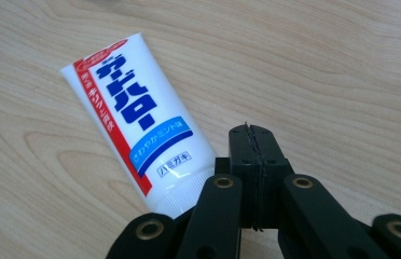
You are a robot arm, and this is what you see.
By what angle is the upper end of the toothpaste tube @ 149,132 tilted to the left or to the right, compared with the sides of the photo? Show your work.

Ends: upper 97,50; lower 196,204
Result: Left by 33°.

